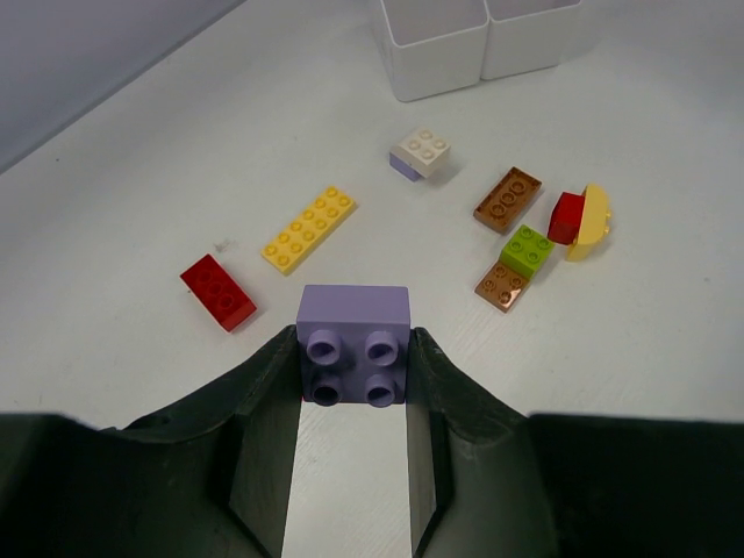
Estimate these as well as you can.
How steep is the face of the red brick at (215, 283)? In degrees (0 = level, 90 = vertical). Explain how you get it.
Normal (right, down, forward): (-0.02, -0.40, -0.92)
Up: (-0.06, -0.43, -0.90)
Result: 3°
